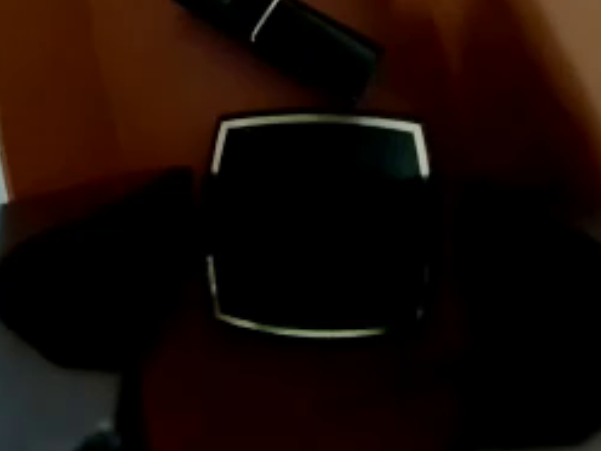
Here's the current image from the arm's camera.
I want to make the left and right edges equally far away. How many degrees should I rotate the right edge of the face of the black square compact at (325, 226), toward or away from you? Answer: Turn it 3 degrees away from me.
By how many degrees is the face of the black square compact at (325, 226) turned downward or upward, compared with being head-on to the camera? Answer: 7 degrees downward.
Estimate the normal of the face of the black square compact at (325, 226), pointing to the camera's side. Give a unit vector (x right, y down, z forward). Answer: [-0.12, 0.12, -0.98]
